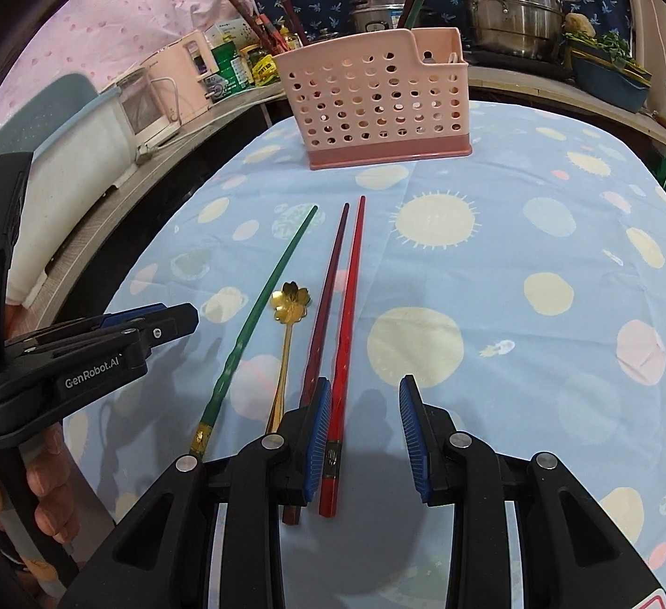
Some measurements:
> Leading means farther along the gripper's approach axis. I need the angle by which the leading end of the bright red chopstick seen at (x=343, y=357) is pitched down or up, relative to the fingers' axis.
Up by 42 degrees.
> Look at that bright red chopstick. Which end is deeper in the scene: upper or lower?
The upper end.
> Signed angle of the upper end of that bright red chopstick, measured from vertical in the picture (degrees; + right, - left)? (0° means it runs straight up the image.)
6
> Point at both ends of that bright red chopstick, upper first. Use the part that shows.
(x=362, y=196) and (x=327, y=517)
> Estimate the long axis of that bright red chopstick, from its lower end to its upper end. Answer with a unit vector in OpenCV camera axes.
x=0.13, y=-0.81, z=0.57
